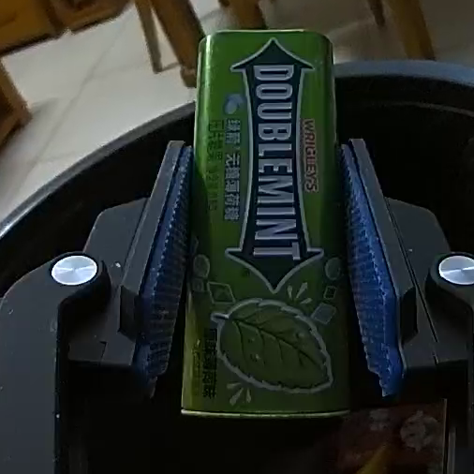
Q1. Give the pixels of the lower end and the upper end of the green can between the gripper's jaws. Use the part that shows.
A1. column 270, row 417 and column 260, row 30

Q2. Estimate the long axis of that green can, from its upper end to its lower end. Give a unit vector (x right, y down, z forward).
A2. [0.01, 0.99, -0.11]

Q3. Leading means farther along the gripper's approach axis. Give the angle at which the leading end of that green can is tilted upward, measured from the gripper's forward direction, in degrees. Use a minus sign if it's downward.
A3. 49

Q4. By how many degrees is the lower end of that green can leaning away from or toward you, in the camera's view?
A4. Toward by 8°

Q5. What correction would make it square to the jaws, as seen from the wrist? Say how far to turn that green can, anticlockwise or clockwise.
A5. Turn it clockwise by 2°

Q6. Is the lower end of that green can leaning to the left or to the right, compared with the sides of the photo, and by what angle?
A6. Right by 1°

